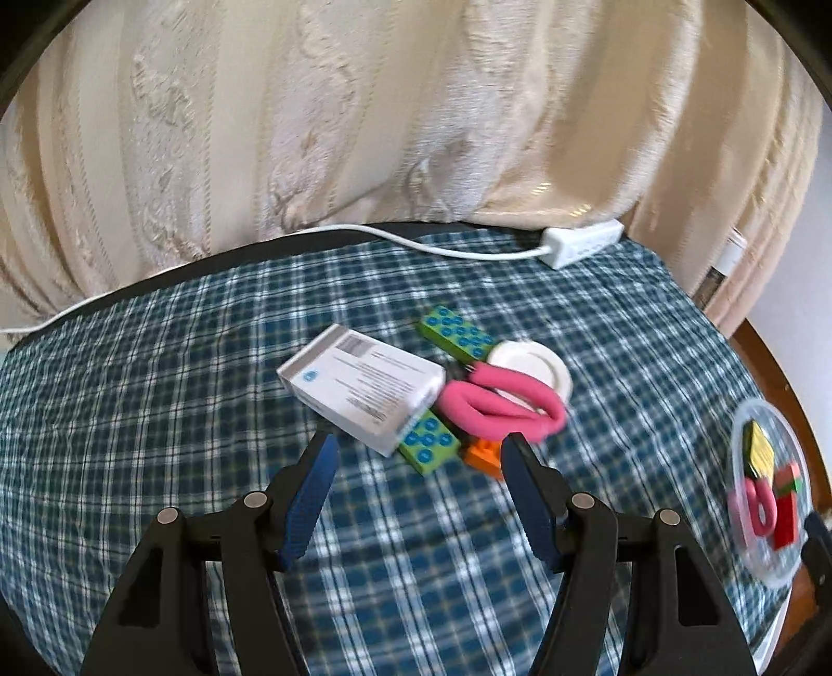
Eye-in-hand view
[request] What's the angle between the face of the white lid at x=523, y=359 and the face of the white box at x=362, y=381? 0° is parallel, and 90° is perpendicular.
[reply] 17°
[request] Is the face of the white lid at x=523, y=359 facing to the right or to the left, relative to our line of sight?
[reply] To the right
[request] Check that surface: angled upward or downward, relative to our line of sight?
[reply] Upward
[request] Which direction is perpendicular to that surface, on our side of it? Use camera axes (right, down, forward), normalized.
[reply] [0.08, -0.61, -0.79]
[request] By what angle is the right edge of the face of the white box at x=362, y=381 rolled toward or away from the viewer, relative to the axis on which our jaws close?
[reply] 7° toward the viewer
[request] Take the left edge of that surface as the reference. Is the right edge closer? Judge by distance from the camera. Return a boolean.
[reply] True
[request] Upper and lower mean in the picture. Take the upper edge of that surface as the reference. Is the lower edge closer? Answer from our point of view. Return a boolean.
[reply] True
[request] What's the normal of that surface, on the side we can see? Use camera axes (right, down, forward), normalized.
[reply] [-0.11, -0.77, -0.63]
